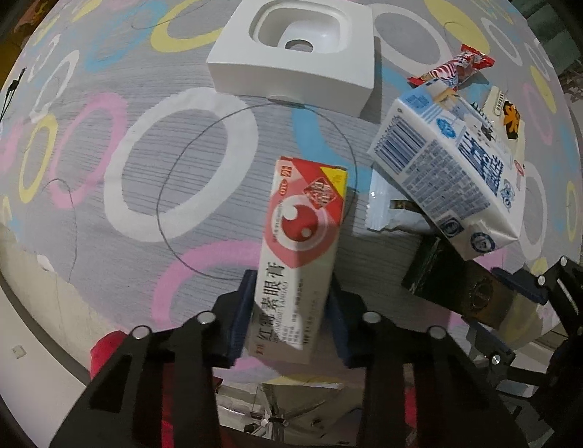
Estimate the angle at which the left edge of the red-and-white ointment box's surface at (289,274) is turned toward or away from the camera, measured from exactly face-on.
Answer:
3° toward.
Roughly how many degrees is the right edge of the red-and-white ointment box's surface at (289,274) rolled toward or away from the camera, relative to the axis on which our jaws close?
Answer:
2° away.
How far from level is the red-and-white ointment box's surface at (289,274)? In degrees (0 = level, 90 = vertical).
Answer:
4°.
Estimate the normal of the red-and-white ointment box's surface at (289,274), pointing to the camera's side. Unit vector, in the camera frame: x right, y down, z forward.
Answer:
[0.06, 0.03, -1.00]
